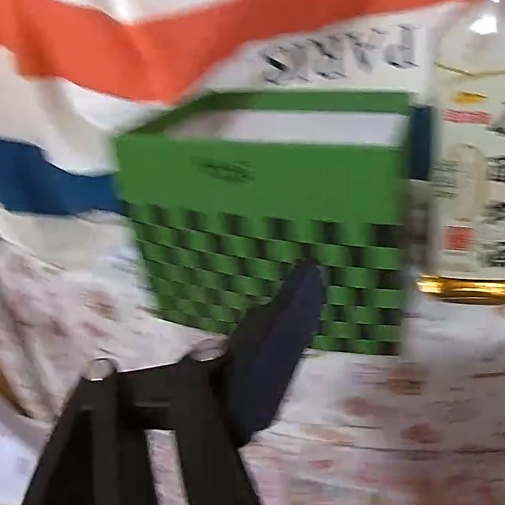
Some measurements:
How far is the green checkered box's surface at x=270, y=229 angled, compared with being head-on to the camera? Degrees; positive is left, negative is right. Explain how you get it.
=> Normal (right, down, forward): [-0.38, 0.53, -0.76]
Result: 24
